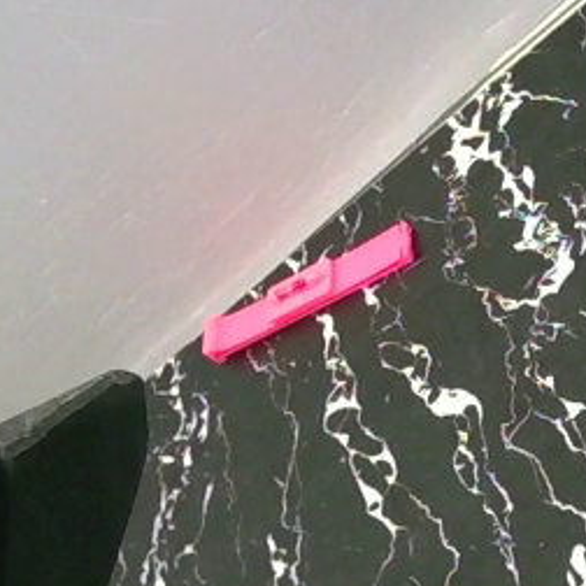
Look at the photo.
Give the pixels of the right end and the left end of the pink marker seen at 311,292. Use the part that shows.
418,237 and 201,350
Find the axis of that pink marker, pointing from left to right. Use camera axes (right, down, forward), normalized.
(0.74, -0.40, -0.54)
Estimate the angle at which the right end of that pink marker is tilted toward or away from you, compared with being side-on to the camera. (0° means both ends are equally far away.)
Toward by 32°
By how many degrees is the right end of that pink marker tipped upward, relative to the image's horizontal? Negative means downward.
27
